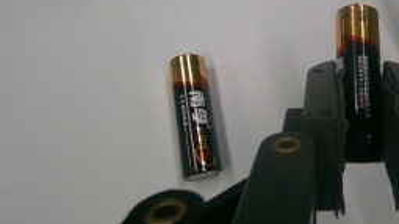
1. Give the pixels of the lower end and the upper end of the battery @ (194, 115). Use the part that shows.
(202, 178) and (186, 54)
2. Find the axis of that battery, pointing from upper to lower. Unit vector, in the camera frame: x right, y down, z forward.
[0.14, 0.94, -0.31]
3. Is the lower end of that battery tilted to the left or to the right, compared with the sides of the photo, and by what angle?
right by 8°
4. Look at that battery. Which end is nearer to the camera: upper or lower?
lower
